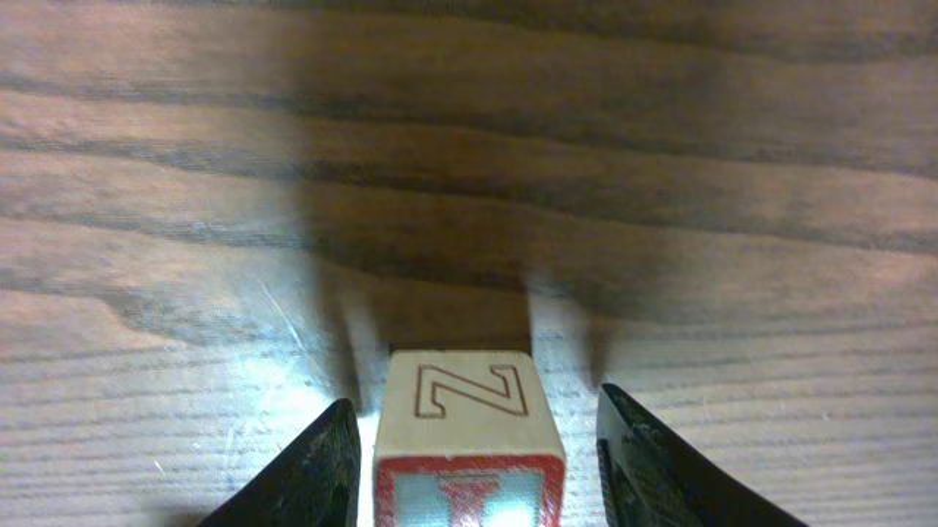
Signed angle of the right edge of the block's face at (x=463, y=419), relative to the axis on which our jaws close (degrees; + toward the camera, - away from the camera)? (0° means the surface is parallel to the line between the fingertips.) -1
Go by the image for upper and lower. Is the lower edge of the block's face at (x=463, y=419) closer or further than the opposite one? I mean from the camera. Closer.
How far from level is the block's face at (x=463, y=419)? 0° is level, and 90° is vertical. 88°.
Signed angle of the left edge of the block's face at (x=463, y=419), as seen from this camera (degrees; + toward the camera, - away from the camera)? 1
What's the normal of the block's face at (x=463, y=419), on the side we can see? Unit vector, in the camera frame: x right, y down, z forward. [0.02, -0.93, -0.37]
